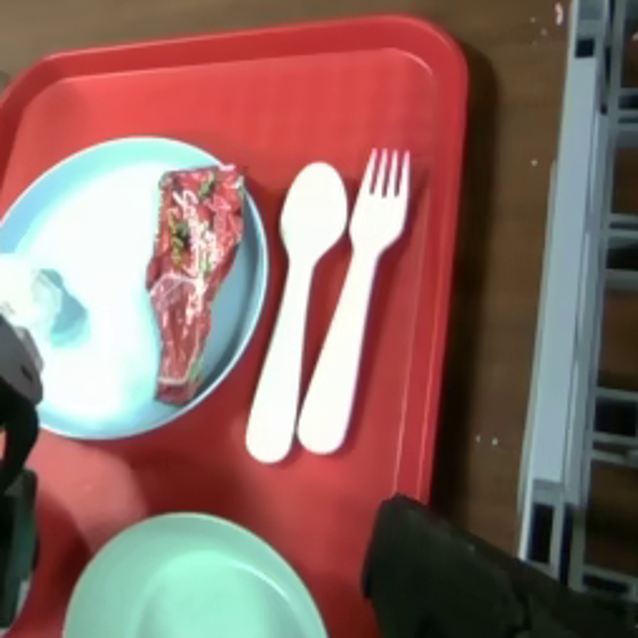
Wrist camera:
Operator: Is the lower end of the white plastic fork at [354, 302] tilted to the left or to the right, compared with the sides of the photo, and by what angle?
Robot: left by 14°
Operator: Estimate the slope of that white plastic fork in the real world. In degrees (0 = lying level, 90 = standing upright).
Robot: 1°
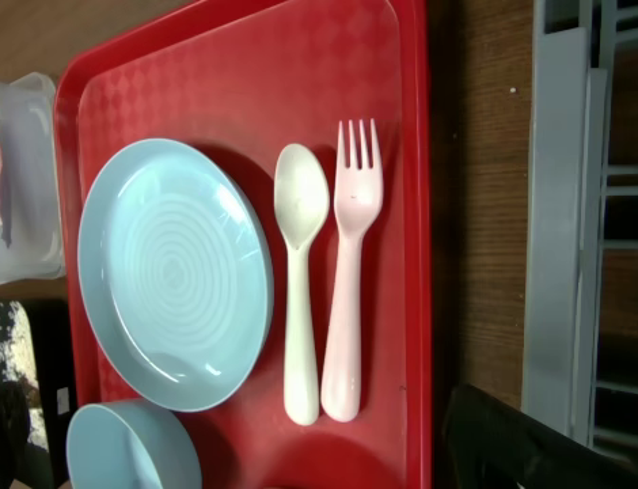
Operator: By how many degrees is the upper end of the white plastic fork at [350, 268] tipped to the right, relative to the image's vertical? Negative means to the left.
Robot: 6
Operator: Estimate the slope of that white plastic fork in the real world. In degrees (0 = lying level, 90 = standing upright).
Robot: 0°
